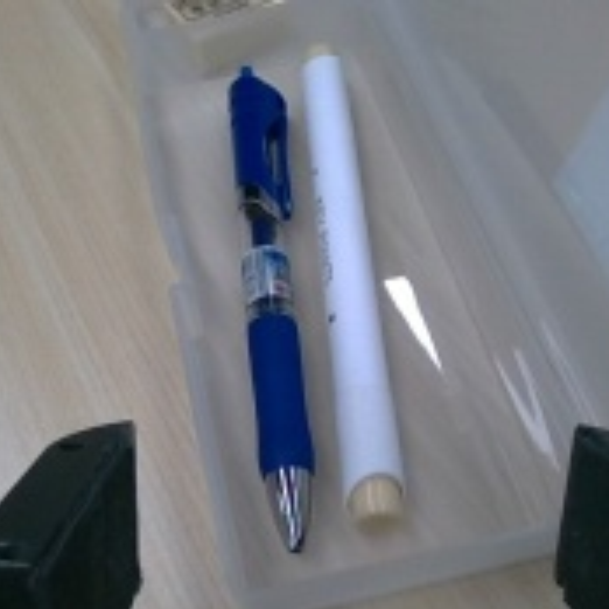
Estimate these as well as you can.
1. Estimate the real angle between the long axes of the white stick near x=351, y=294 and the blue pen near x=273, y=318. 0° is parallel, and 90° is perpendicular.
1 deg
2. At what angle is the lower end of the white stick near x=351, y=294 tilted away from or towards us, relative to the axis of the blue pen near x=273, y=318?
0 deg
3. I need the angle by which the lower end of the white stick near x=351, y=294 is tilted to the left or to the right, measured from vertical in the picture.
right by 7 deg
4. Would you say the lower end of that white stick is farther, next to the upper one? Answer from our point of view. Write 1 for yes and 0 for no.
0
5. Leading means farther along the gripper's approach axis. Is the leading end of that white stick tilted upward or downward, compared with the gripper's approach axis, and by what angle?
up by 43 deg
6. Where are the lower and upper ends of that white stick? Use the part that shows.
x=379, y=523 and x=319, y=46
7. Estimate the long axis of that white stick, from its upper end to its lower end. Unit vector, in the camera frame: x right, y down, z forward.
(0.07, 0.79, -0.61)
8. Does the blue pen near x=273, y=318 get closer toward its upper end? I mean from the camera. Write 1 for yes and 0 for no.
0
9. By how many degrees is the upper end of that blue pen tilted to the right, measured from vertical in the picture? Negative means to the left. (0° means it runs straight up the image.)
-4
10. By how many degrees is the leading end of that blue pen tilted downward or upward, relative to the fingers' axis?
up by 43 deg
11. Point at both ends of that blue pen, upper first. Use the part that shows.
x=255, y=67 and x=290, y=551
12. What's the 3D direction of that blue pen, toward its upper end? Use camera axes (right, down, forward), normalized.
(-0.08, -0.79, 0.61)
